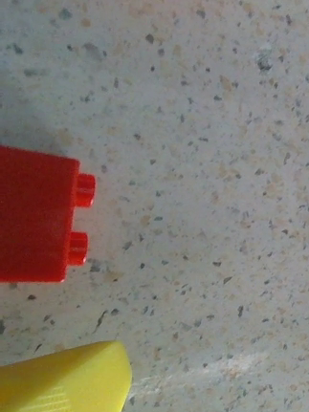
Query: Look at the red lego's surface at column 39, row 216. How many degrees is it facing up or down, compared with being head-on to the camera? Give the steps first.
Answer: Normal (right, down, forward): x=0.24, y=0.04, z=-0.97
Result: Down by 4°
